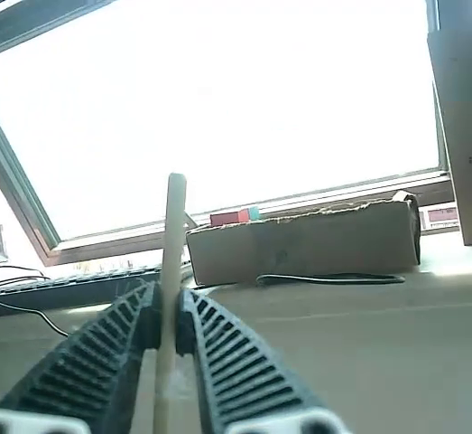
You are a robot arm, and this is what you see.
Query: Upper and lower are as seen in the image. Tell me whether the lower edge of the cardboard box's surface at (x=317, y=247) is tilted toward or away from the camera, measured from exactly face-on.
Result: away
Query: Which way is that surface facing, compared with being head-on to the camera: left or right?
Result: left
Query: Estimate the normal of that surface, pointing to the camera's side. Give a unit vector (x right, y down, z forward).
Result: [-0.31, 0.24, -0.92]
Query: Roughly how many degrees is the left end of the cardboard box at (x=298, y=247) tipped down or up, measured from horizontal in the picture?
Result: 7 degrees down
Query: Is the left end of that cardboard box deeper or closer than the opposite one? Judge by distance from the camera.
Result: deeper
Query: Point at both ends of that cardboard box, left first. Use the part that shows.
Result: (x=189, y=261) and (x=422, y=232)
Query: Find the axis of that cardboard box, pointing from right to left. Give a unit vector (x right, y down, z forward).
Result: [-0.92, 0.16, 0.36]
